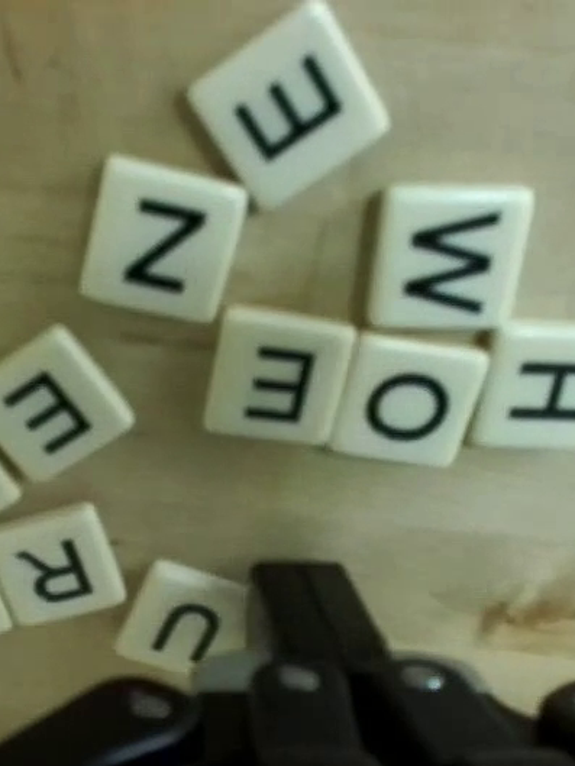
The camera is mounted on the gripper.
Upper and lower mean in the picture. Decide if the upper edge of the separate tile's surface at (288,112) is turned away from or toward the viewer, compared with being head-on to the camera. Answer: toward
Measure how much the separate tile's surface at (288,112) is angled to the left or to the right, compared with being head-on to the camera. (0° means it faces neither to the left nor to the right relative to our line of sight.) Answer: right by 8 deg
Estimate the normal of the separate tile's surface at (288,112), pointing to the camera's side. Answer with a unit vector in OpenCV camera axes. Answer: [0.14, 0.43, -0.89]
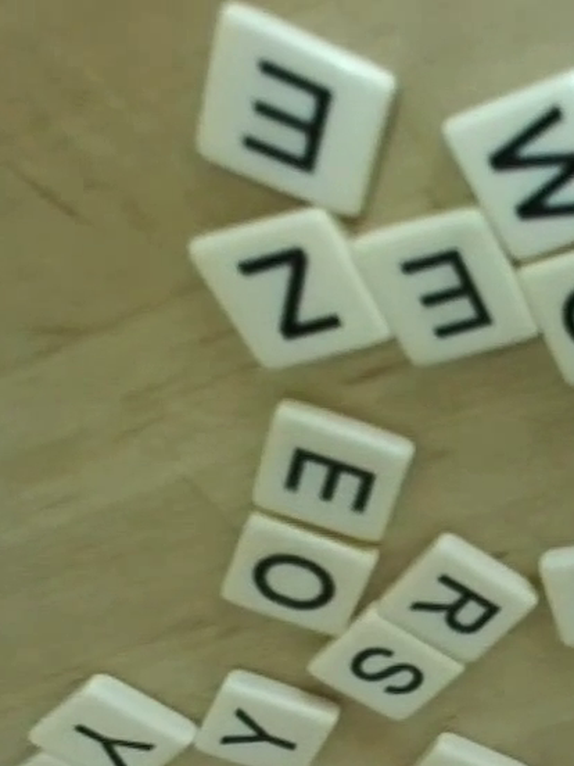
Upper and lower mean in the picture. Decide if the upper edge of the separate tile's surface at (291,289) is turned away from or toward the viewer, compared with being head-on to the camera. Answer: toward
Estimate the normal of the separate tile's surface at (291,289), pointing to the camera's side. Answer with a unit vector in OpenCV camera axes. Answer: [-0.31, 0.47, -0.82]
